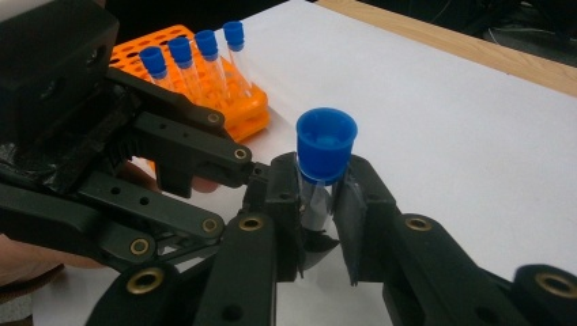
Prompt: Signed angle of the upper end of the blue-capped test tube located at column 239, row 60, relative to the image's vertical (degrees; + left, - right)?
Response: 12

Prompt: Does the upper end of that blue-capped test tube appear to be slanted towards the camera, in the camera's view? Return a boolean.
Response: True

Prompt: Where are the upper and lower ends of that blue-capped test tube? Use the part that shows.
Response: column 231, row 22 and column 246, row 96

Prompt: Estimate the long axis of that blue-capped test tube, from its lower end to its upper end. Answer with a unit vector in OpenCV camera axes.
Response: [-0.03, -0.55, -0.83]

